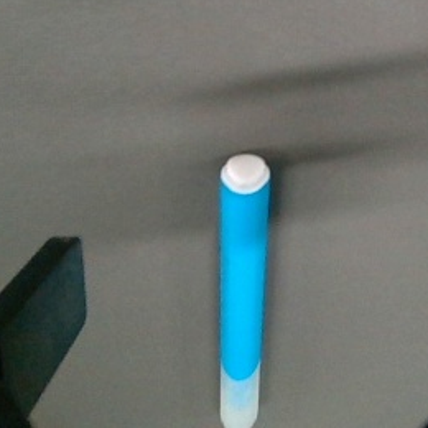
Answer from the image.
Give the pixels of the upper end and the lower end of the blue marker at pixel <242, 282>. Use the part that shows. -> <246, 155> and <238, 427>
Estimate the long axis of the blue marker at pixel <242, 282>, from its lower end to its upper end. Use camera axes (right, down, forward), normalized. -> x=-0.02, y=-0.70, z=-0.71
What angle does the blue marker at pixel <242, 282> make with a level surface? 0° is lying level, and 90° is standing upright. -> 3°.
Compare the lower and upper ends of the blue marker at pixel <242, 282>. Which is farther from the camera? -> The lower end.
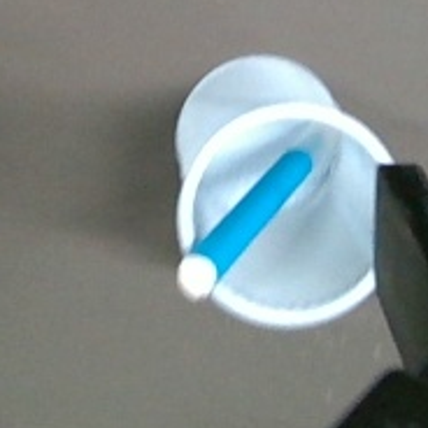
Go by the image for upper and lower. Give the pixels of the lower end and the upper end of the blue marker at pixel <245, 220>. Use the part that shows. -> <181, 290> and <307, 153>
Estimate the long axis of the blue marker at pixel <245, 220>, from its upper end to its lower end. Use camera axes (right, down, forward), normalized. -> x=-0.53, y=0.51, z=-0.68
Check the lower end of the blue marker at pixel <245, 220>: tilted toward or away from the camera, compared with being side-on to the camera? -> Toward.
